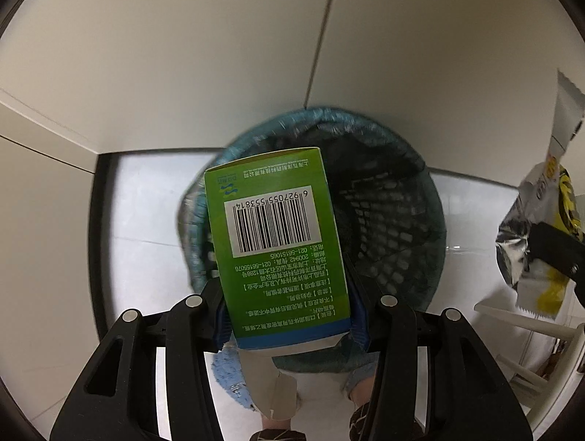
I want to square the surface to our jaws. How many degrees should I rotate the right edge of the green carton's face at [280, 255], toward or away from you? 0 degrees.
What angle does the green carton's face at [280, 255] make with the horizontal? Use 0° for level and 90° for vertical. 2 degrees.
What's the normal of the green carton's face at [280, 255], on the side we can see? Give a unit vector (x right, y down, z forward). x=0.02, y=-0.04, z=-1.00
